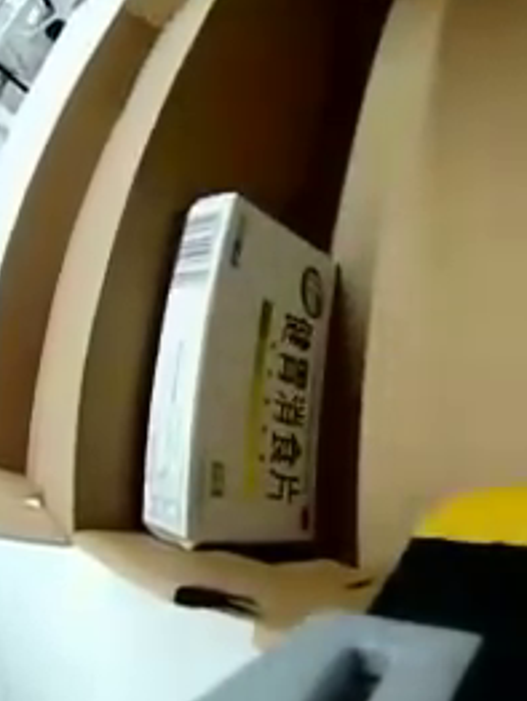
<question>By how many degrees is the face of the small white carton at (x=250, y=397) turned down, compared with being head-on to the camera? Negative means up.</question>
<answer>3</answer>
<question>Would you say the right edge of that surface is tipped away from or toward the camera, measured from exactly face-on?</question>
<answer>away from the camera</answer>
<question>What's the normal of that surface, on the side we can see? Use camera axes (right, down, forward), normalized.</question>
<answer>(0.69, 0.00, -0.73)</answer>
